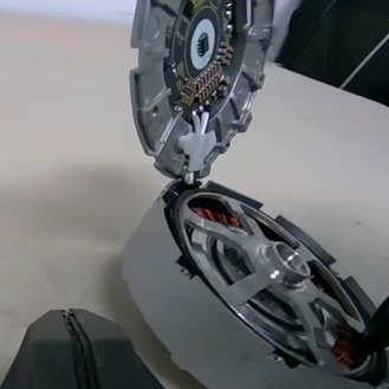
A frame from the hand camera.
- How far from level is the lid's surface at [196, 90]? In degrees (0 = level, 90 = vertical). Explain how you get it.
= Normal (right, down, forward): x=0.53, y=0.29, z=-0.80
Up: x=0.31, y=-0.86, z=-0.39
Result: 77°
